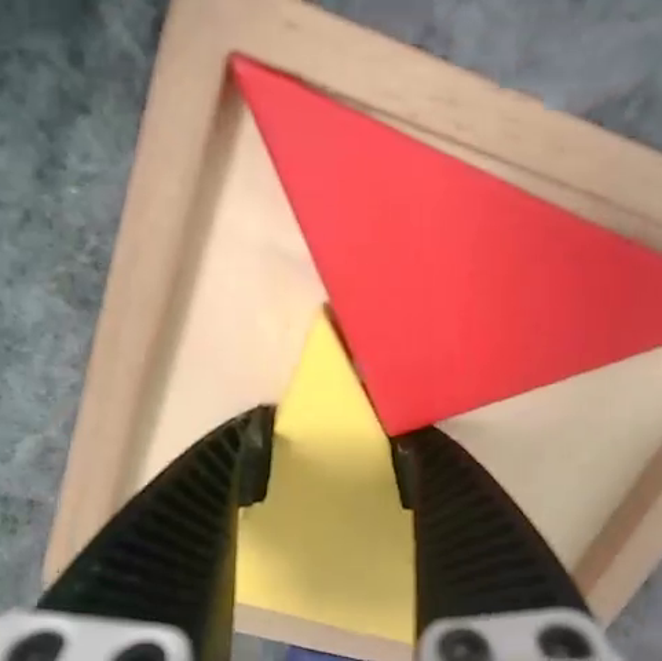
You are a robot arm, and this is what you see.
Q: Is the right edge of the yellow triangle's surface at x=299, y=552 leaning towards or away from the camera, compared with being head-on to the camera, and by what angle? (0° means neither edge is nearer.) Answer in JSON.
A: {"direction": "none", "degrees": 0}
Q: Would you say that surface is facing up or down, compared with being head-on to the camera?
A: down
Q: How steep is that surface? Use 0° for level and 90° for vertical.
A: 4 degrees
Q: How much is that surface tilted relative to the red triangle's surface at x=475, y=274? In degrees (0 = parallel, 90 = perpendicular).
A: 5 degrees
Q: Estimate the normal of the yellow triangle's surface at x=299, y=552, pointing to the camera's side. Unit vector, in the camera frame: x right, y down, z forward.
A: [0.04, 0.50, -0.87]
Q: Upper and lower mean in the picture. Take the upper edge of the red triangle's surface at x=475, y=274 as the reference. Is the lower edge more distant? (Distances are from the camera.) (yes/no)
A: yes
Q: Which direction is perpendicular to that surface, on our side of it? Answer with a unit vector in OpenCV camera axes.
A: [0.01, 0.42, -0.91]
